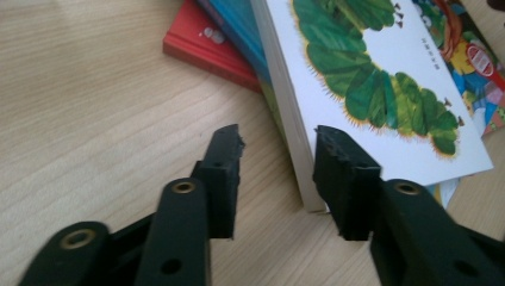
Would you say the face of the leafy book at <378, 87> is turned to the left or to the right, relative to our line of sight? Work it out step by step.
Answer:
Normal (right, down, forward): x=0.33, y=-0.32, z=-0.89
Result: to the right
